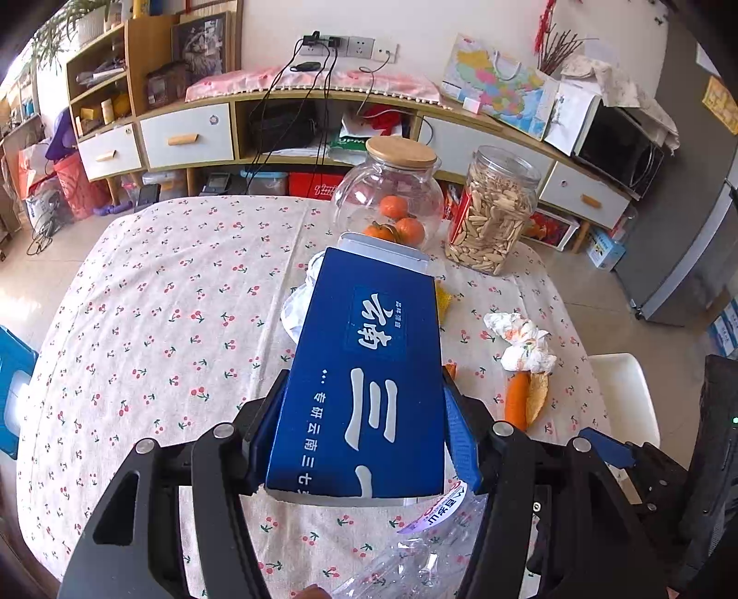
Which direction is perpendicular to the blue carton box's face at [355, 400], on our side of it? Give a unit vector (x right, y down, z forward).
x=0.26, y=-0.65, z=-0.72

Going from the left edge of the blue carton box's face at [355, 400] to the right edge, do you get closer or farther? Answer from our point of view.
Farther.

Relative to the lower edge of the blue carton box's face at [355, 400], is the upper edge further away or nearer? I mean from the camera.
Further away.

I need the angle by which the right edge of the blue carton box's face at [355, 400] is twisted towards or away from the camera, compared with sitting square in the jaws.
13° away from the camera.

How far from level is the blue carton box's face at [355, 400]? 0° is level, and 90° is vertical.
8°.

